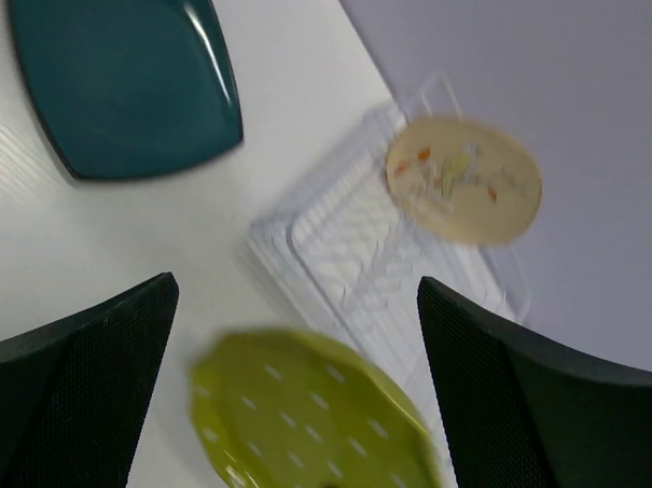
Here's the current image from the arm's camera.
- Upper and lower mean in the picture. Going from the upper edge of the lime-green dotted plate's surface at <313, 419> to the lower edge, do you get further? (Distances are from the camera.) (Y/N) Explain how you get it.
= Normal (right, down, forward): x=-0.38, y=0.28, z=-0.88
Result: Y
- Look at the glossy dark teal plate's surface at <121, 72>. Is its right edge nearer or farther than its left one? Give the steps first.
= Normal (right, down, forward): x=0.64, y=-0.02, z=-0.77
Result: Farther
